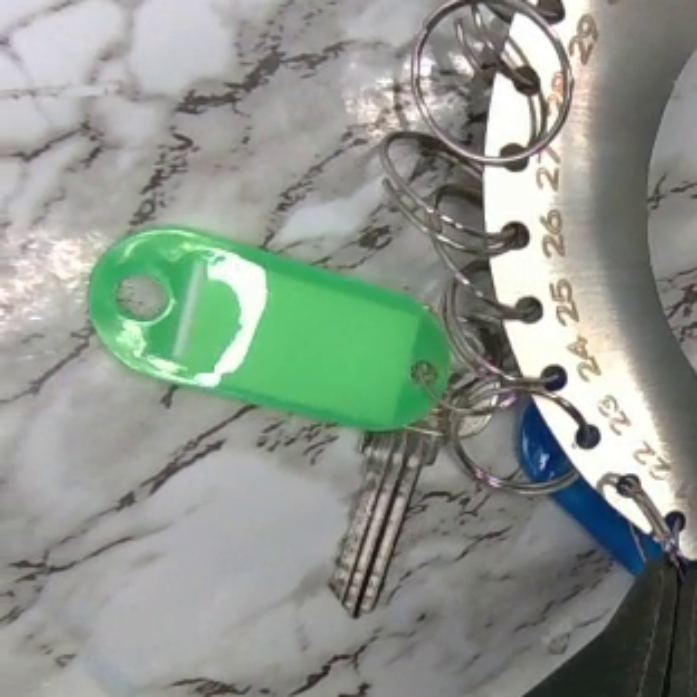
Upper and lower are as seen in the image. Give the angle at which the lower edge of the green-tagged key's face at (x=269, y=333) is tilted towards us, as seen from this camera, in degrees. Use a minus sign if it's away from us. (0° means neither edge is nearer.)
-1
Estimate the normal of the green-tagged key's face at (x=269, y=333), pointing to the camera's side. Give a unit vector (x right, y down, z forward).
x=0.01, y=0.04, z=-1.00
